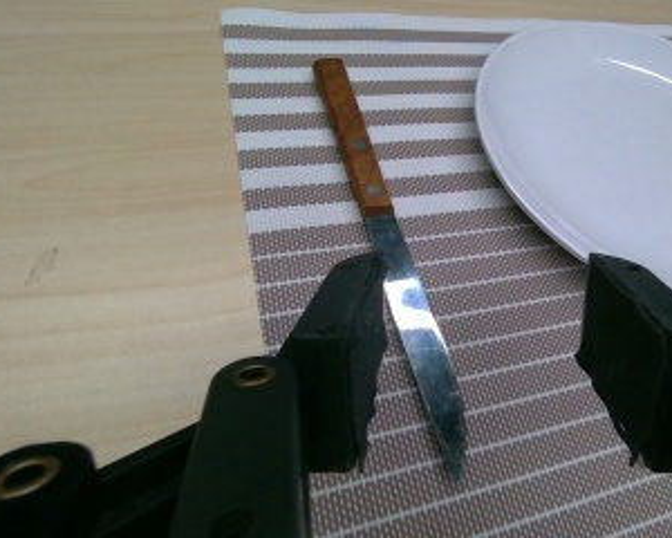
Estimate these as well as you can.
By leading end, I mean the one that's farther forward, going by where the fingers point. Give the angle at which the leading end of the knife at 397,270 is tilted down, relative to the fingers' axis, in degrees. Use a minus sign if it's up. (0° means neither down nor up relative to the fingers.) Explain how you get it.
Ends: upper 326,58; lower 467,475
Axis, lower to upper (right, down, forward): [-0.24, -0.86, 0.46]
Fingers: [0.21, -0.30, 0.93]
Result: -48
